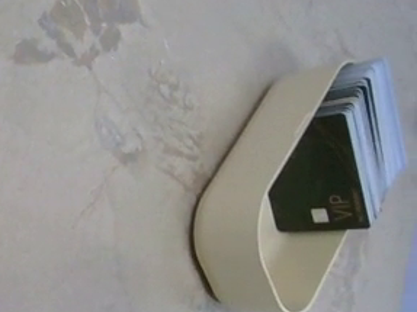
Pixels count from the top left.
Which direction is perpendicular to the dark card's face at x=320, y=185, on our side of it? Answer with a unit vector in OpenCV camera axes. (-0.37, 0.48, -0.79)
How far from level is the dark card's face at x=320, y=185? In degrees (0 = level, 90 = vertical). 90°
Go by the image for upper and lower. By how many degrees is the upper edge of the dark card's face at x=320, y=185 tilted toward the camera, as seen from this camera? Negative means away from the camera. 32
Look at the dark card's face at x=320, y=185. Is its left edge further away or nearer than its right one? Further away
